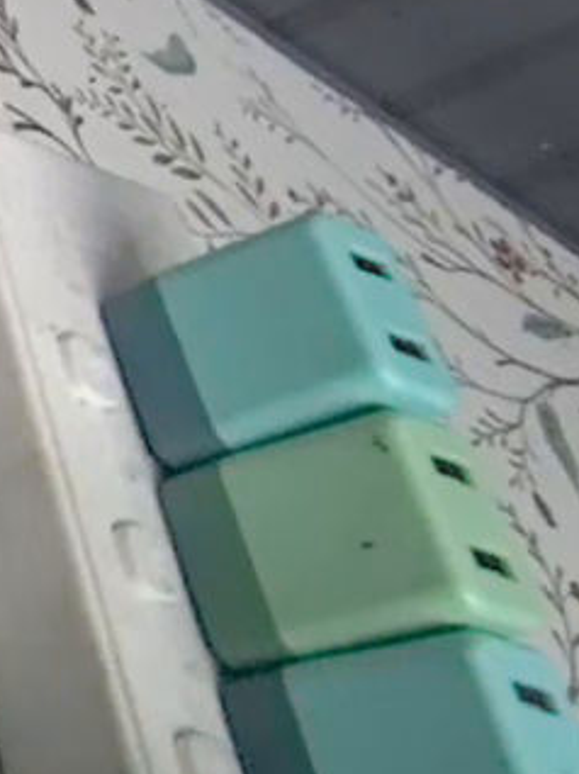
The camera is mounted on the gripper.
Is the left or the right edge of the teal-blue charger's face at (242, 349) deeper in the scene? the left edge
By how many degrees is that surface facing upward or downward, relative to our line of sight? upward by 14 degrees
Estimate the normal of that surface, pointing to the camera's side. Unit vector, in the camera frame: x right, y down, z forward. [-0.48, -0.20, -0.85]
